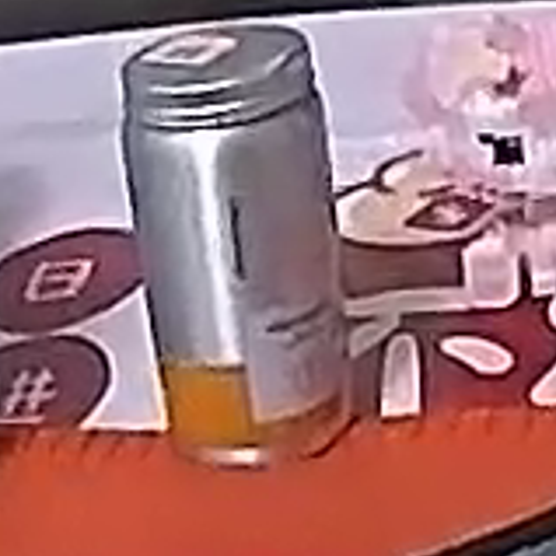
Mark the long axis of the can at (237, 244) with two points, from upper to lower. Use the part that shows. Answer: (211, 27) and (265, 461)
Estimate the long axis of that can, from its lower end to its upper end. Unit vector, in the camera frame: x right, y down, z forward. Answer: x=-0.12, y=-0.92, z=-0.38
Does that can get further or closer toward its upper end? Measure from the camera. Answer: closer
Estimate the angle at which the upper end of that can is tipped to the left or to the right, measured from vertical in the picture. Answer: 7° left
